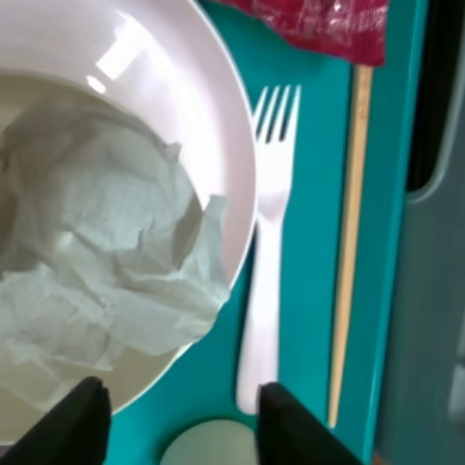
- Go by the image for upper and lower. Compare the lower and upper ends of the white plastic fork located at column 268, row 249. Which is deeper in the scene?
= the lower end
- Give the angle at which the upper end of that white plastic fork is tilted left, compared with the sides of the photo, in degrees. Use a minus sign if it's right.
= -5
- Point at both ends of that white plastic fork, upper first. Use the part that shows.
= column 280, row 85 and column 254, row 414
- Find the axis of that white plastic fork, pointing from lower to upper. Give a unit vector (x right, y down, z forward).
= (0.05, -0.96, -0.29)
